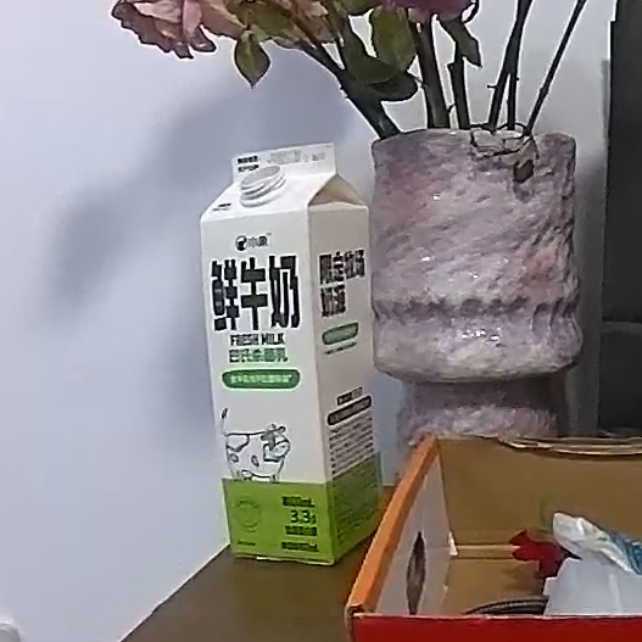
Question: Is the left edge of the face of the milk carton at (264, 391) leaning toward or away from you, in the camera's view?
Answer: Away

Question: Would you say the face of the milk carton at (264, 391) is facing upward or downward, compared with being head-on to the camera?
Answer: Down

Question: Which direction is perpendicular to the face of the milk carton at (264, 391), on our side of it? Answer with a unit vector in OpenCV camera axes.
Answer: [-0.47, 0.12, -0.87]

